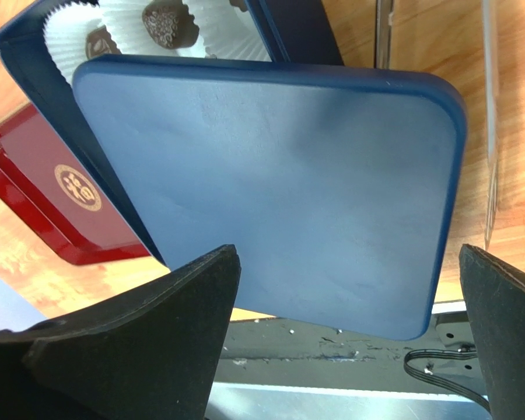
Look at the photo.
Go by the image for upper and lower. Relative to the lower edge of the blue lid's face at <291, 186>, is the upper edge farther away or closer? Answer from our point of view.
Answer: Closer.
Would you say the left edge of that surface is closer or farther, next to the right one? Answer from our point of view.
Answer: Farther.
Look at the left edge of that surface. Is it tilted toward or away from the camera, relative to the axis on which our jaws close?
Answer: Away from the camera.
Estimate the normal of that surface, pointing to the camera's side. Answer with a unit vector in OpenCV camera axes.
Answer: x=-0.40, y=0.66, z=-0.64
